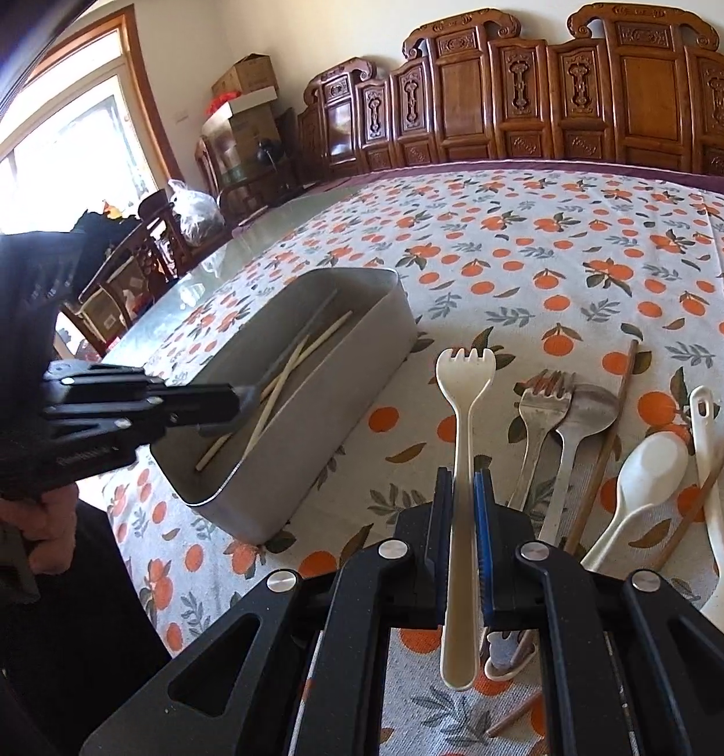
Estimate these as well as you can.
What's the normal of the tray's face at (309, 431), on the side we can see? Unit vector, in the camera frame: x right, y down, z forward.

x=0.73, y=0.21, z=-0.65

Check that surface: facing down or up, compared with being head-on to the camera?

down

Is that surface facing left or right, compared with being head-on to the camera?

right

